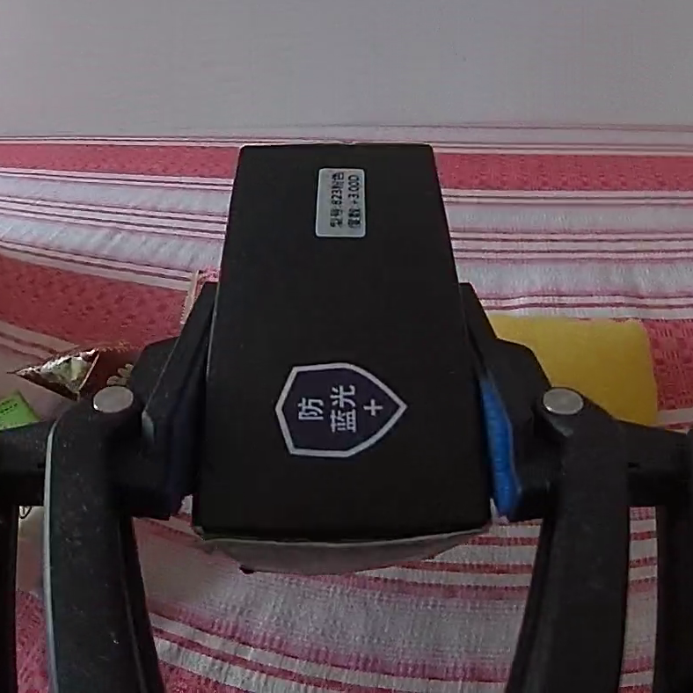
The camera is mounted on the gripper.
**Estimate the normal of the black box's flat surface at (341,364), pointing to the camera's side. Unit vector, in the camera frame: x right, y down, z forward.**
[-0.01, -0.48, -0.88]

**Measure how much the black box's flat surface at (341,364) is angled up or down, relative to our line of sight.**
27 degrees up

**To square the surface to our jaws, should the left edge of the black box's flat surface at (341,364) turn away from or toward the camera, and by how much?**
Turn it 2 degrees toward the camera

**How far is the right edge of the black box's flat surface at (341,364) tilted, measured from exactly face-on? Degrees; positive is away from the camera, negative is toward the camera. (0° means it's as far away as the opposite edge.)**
-1

